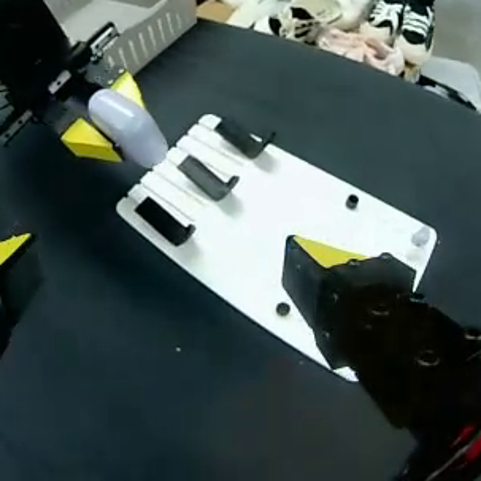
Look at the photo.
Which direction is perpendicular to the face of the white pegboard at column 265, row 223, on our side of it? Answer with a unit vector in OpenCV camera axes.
[-0.06, -0.36, -0.93]

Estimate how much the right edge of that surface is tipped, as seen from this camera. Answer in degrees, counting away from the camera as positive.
0

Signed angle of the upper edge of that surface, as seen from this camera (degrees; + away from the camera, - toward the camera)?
24

